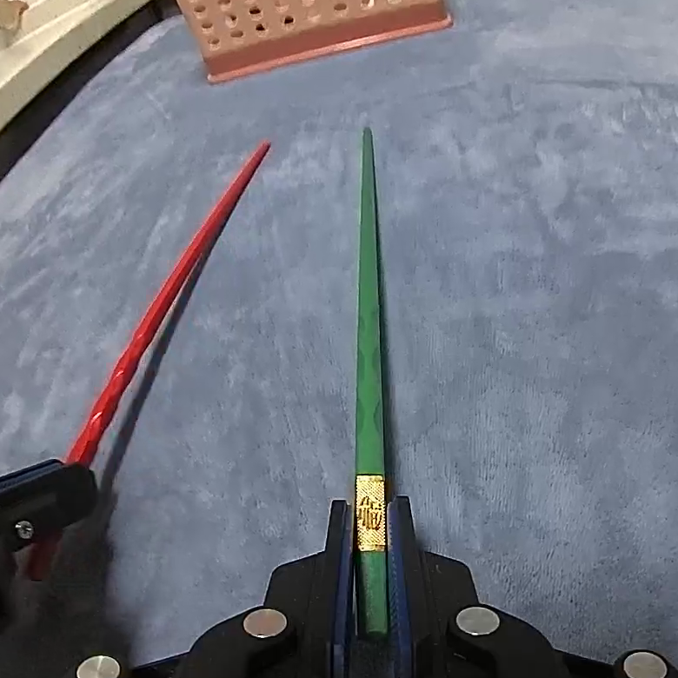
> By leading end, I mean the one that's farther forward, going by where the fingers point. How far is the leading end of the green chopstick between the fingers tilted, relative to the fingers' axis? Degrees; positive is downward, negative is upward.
-35
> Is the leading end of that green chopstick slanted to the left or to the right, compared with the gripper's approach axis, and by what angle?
1 degree left
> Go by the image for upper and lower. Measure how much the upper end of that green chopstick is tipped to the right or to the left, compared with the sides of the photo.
1 degree left
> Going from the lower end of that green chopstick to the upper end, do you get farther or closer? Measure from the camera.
farther
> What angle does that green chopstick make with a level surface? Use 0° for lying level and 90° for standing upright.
7 degrees
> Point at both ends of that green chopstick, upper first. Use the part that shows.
367,128 and 373,637
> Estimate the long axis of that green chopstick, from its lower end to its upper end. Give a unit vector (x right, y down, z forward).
[0.03, -0.71, 0.70]
